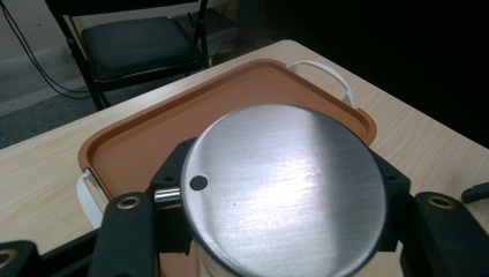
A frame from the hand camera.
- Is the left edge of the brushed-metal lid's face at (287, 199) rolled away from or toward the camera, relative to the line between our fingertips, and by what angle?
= 0 degrees
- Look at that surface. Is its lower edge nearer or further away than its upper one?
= Nearer
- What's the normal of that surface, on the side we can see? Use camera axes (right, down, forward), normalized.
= x=0.00, y=-0.65, z=-0.76
